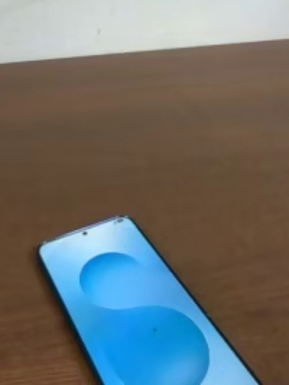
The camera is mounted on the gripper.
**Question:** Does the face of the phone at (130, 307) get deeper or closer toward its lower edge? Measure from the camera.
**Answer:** closer

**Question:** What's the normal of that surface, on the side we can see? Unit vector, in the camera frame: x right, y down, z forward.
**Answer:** [0.05, -0.77, -0.64]

